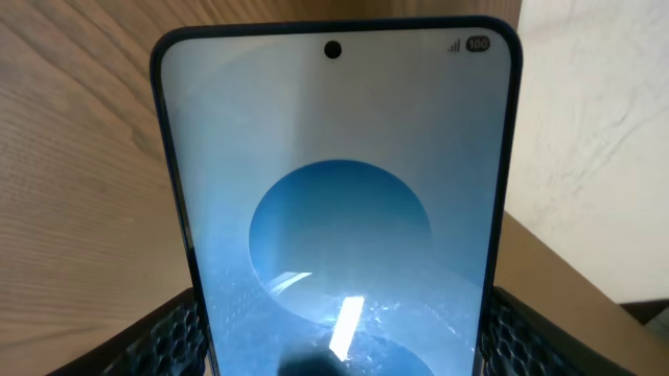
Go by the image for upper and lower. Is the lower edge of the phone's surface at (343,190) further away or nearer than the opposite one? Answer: Further away.
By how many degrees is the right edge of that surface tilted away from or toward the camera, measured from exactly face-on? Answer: 2° toward the camera.
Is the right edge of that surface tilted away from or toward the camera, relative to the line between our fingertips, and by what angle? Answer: 3° toward the camera.
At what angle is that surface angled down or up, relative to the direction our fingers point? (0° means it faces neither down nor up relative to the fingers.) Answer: 7° up.
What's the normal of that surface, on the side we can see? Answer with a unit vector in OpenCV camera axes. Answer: [-0.06, 0.32, -0.94]
